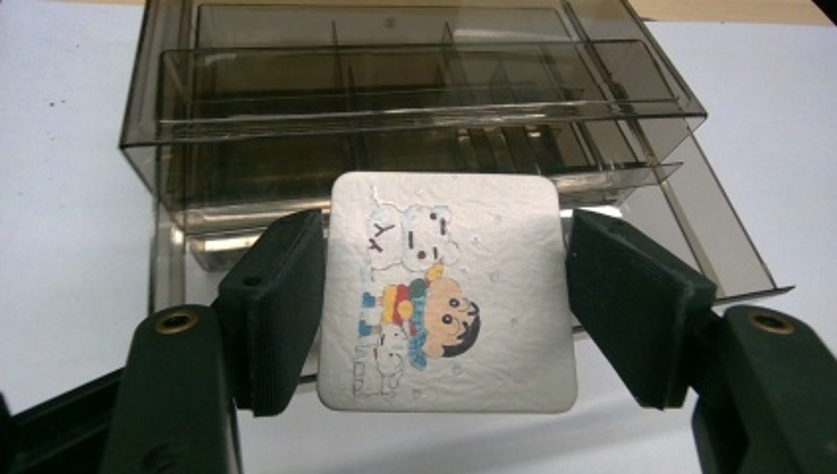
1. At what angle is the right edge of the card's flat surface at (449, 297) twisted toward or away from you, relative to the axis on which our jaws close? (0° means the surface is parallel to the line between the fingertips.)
Away from me by 3°.
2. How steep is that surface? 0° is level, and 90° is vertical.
10°.
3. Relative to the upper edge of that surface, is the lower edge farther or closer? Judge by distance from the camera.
Closer.
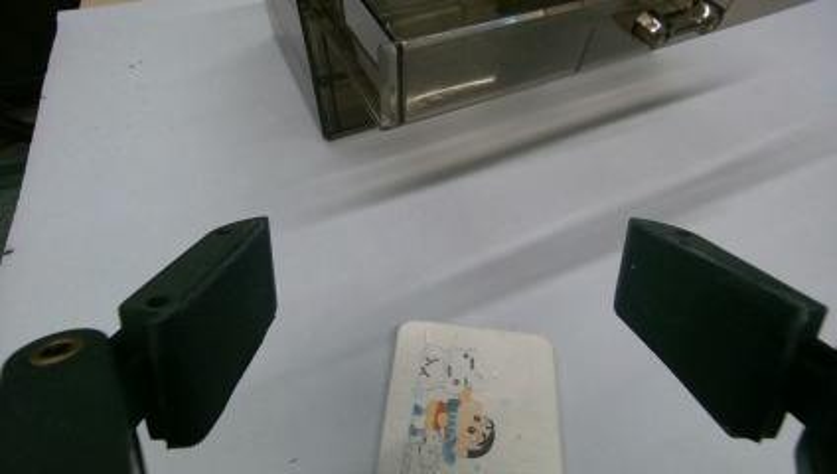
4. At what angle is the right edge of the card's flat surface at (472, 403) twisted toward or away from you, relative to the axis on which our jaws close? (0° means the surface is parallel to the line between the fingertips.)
0°.
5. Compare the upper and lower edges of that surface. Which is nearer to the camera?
The lower edge.
